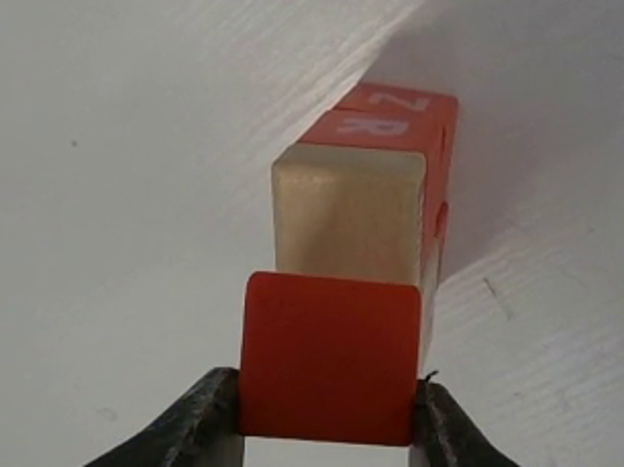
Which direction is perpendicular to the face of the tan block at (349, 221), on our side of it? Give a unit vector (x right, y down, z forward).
(-0.20, 0.30, -0.94)
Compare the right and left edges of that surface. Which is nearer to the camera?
Right.
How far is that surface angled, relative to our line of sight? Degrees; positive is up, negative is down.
-16
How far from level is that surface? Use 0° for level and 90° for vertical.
7 degrees.
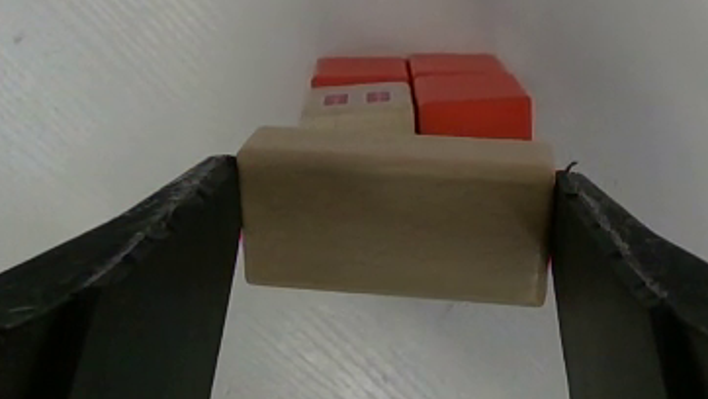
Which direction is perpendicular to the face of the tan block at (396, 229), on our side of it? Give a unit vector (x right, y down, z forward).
(-0.14, 0.39, -0.91)
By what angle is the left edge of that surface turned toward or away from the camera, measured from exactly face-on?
Away by 6 degrees.
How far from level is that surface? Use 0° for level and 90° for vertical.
7 degrees.
